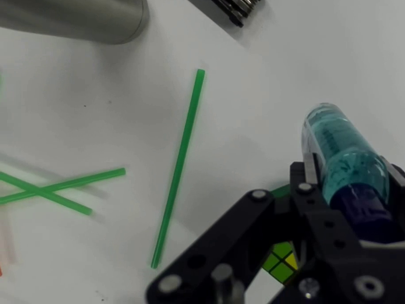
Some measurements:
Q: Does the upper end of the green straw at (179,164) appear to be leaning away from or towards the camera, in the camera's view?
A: towards the camera
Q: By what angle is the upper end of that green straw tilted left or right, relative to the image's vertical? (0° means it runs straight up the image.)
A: right by 14 degrees
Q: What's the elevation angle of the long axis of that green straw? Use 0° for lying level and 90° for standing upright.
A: 0 degrees
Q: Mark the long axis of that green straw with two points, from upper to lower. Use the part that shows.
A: (202,69) and (154,268)
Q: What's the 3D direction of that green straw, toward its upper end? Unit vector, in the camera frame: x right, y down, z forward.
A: [0.23, -0.92, -0.33]
